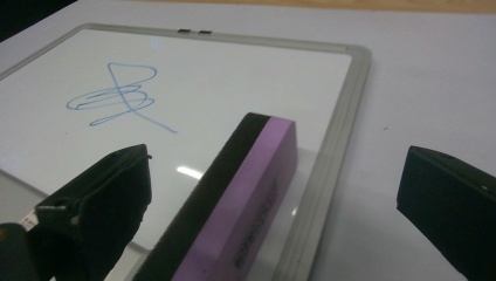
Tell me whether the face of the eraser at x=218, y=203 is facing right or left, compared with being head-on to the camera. Left.
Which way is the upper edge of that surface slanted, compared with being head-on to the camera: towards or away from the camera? Away.
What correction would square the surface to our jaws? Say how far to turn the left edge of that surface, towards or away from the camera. Turn it towards the camera by 7°.
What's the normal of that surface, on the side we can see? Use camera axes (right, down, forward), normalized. [-0.11, -0.63, -0.77]
